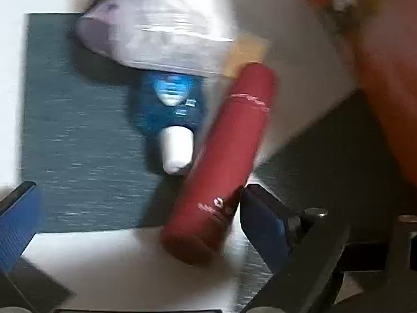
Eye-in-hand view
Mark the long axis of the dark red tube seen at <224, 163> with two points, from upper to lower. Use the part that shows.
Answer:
<262, 63> and <181, 261>
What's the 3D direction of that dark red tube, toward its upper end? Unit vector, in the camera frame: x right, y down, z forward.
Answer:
[0.34, -0.78, 0.53]
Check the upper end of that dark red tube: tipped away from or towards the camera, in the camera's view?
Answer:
Away
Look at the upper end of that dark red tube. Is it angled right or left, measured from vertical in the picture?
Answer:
Right
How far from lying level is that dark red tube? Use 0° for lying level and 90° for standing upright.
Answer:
5°
